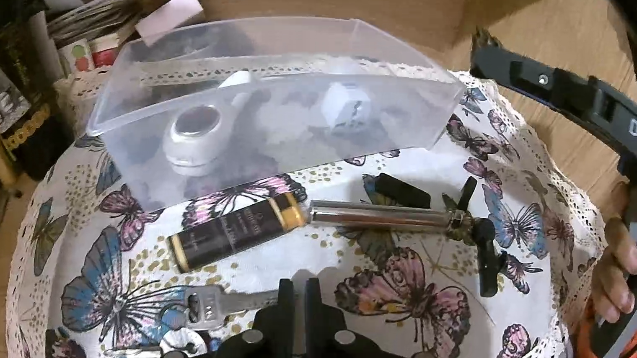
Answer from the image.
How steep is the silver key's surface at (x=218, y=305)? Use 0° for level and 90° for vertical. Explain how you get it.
Normal (right, down, forward): [0.18, -0.70, -0.69]
Up: [0.17, -0.67, -0.72]
Result: 2°.

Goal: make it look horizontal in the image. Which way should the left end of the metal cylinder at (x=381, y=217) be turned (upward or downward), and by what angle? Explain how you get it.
Ends: left (x=310, y=211); right (x=451, y=224)
Result: Turn it down by 5°.

